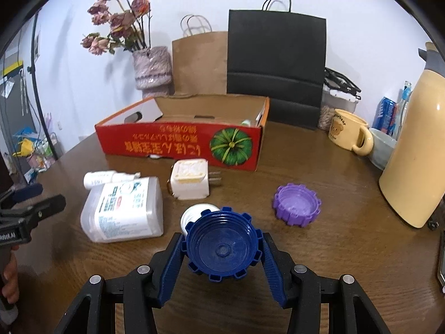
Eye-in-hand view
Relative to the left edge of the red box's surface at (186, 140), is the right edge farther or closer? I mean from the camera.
closer
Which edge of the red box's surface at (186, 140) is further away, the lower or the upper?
lower
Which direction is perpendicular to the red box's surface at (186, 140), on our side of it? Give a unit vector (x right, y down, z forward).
[-0.26, 0.58, -0.77]
